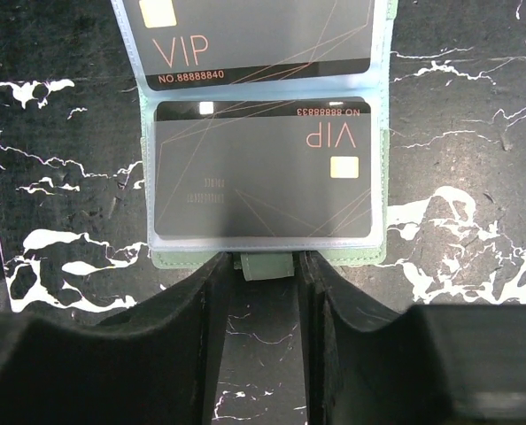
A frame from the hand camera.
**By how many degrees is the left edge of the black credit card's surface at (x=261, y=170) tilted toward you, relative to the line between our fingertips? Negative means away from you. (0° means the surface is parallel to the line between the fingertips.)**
-4

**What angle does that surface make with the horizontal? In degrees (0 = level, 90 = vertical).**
4°

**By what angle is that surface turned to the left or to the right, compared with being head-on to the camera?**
6° to the left

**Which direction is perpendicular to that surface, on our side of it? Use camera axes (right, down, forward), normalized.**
x=-0.09, y=0.09, z=-0.99

